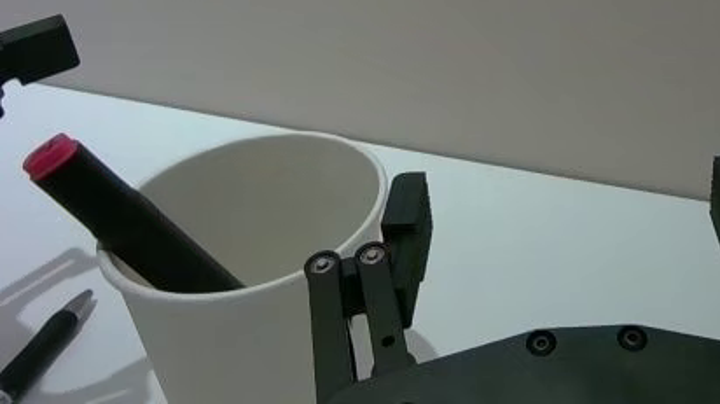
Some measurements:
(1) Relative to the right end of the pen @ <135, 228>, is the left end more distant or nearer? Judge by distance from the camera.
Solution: Nearer.
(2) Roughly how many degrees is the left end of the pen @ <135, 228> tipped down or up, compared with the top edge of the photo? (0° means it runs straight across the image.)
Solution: 39° up.
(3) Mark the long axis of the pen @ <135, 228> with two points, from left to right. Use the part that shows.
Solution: <37, 148> and <227, 303>
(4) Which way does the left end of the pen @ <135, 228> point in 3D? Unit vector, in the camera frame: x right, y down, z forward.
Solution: (-0.62, -0.62, -0.48)
